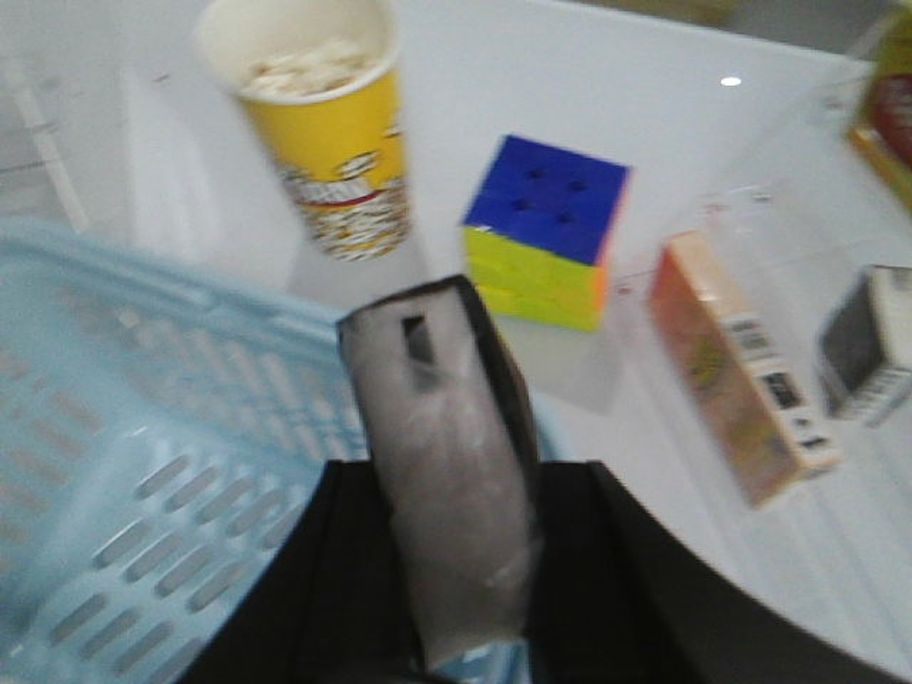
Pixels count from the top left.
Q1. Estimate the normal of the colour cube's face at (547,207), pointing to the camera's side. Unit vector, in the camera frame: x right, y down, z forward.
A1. [-0.04, -0.50, -0.86]

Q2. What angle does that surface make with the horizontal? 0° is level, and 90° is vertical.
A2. 1 degree.

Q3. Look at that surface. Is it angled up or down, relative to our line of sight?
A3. Up.

